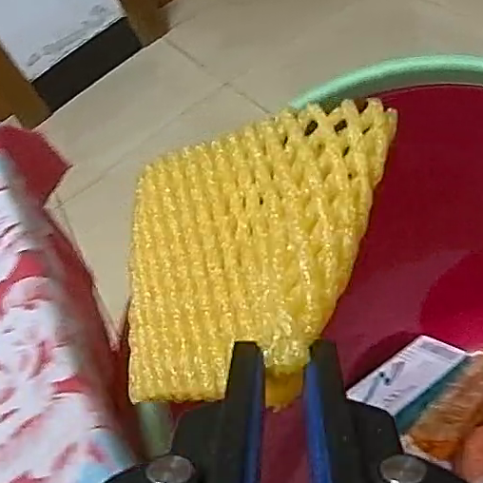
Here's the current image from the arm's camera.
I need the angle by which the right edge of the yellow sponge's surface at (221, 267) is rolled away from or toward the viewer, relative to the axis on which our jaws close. 19 degrees toward
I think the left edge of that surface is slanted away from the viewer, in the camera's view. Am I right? yes
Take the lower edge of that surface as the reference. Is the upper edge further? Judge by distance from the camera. yes
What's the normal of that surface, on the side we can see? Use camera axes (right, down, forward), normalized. x=-0.37, y=-0.46, z=-0.80
